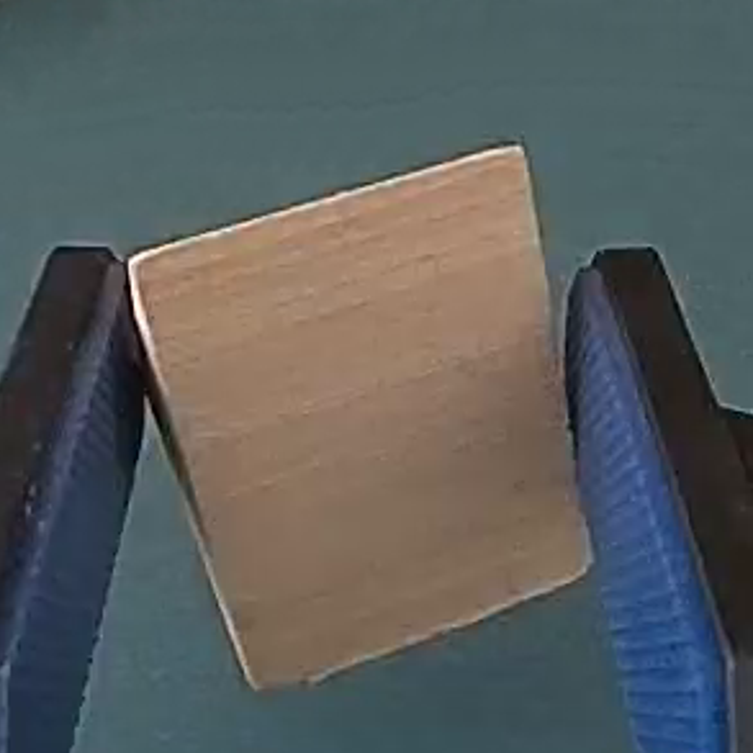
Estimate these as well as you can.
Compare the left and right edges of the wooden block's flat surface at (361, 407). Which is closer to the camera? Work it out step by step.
Normal (right, down, forward): (0.24, 0.45, -0.86)
Result: left
